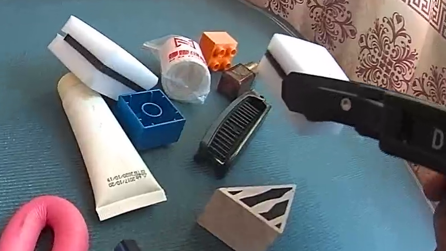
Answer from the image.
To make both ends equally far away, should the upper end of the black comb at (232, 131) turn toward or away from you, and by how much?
Turn it toward me by 56 degrees
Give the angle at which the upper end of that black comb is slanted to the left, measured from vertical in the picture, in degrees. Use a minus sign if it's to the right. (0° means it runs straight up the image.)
-36
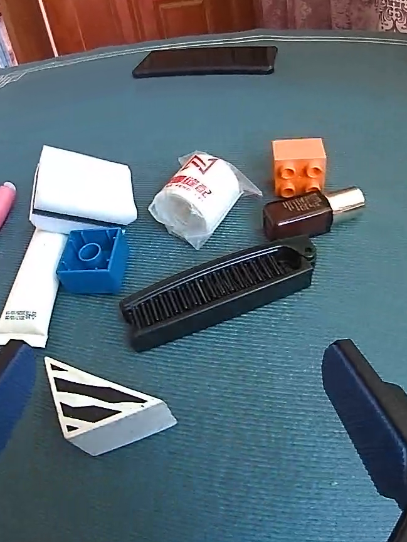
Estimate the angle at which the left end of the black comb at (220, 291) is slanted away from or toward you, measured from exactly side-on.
Toward me by 11 degrees
